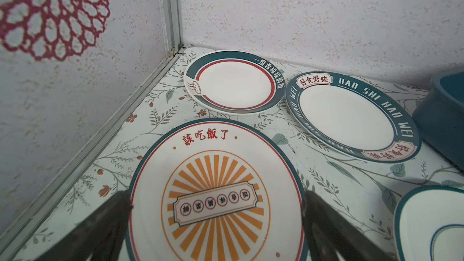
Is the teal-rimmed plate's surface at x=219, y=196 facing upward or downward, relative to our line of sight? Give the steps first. Normal (right, down, forward): x=0.10, y=-0.61, z=-0.79
Result: up
